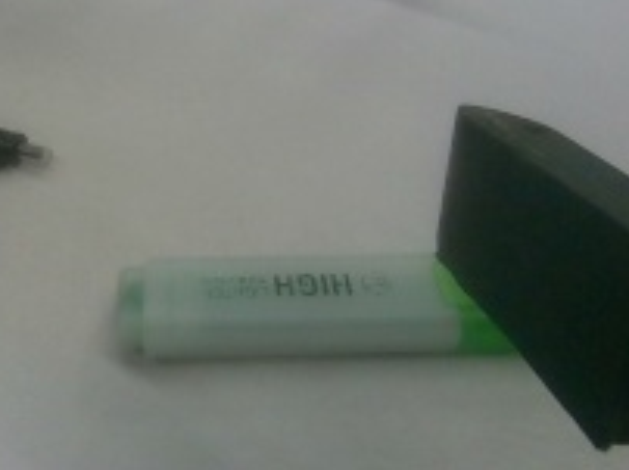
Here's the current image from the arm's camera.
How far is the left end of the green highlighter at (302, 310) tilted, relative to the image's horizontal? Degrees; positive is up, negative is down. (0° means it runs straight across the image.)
0
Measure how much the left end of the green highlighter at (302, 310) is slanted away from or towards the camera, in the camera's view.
8 deg towards the camera
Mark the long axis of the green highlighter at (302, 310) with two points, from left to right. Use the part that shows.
(116, 311) and (508, 308)
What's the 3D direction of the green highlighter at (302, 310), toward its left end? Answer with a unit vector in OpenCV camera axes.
[-0.99, 0.04, -0.15]
